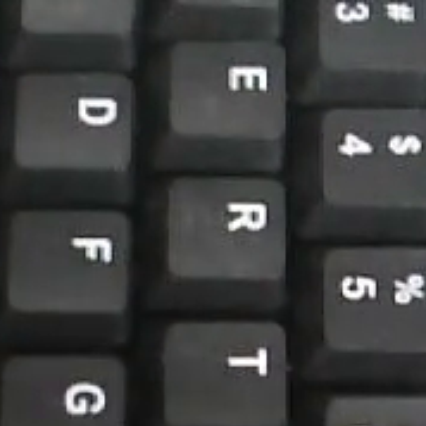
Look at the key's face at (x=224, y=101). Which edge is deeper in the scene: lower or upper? The upper edge
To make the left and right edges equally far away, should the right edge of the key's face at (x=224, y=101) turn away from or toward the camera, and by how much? Turn it 3 deg toward the camera
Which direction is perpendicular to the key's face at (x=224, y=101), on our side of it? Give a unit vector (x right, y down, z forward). (0.04, -0.48, -0.88)
